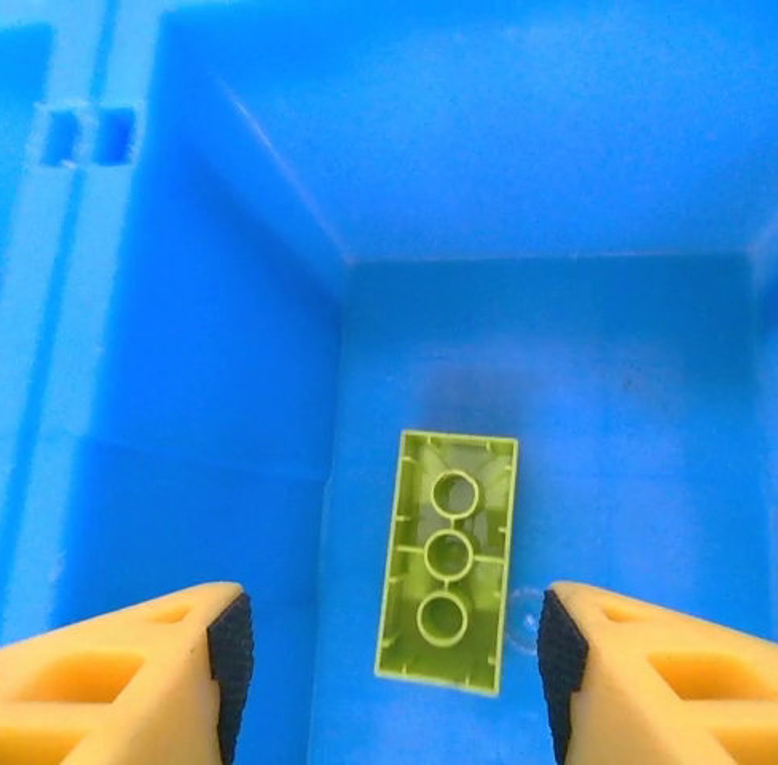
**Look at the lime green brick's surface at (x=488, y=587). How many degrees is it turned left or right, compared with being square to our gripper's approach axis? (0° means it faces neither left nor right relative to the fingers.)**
left by 17°

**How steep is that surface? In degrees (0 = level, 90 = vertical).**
2°

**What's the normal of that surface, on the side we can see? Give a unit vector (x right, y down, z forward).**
(-0.25, -0.18, -0.95)

